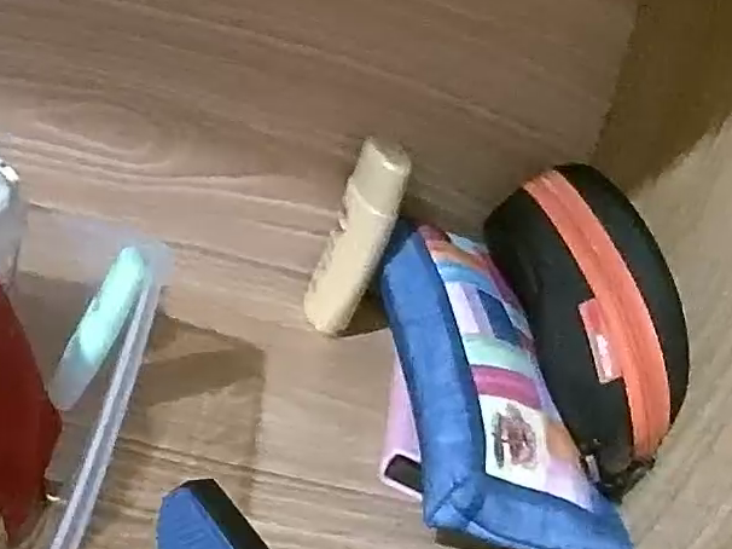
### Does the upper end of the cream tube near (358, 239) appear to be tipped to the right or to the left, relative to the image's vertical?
right

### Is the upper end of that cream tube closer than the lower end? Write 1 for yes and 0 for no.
1

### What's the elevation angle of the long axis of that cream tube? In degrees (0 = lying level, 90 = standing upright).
89°

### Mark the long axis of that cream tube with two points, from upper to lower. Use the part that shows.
(393, 143) and (318, 334)

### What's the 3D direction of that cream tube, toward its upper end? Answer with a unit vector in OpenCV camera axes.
[0.38, -0.80, -0.46]

